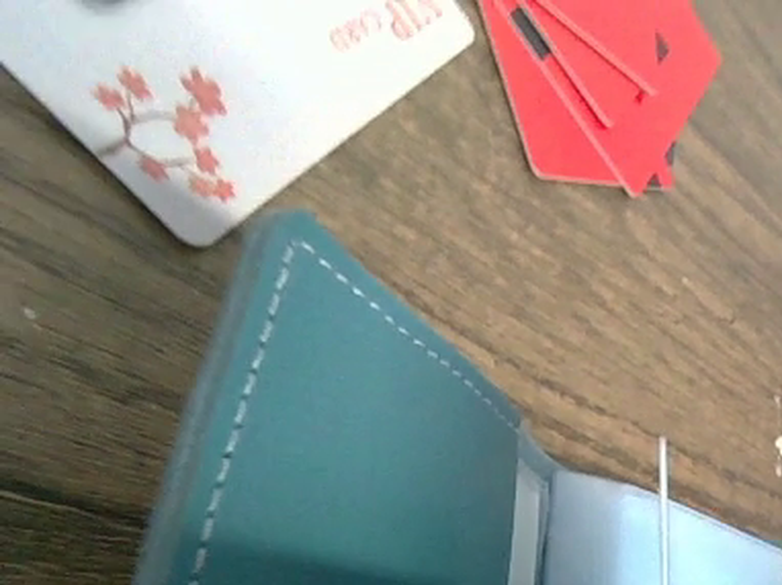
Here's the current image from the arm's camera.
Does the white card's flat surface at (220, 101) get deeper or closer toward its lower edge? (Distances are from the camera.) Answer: closer
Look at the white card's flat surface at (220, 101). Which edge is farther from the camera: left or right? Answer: the right edge
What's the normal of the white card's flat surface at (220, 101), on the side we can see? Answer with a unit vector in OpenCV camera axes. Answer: x=0.57, y=-0.35, z=-0.75
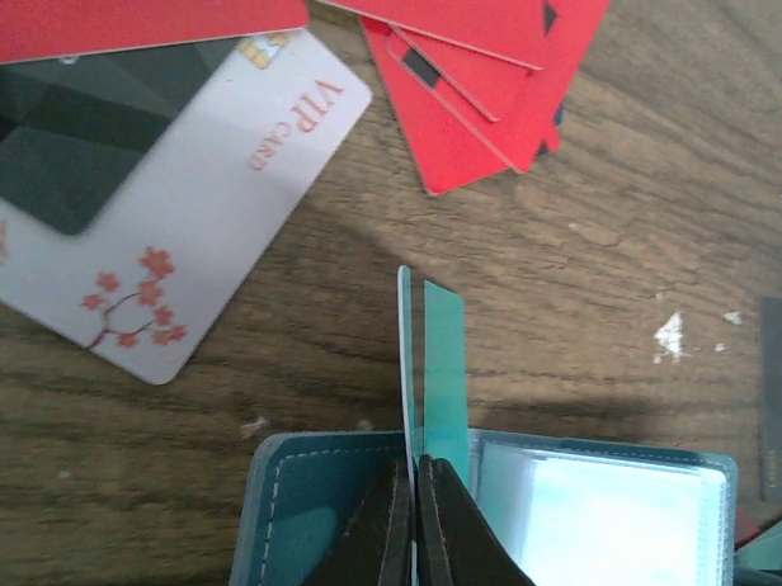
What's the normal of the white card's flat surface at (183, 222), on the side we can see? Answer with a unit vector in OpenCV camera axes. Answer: x=0.46, y=-0.08, z=-0.89
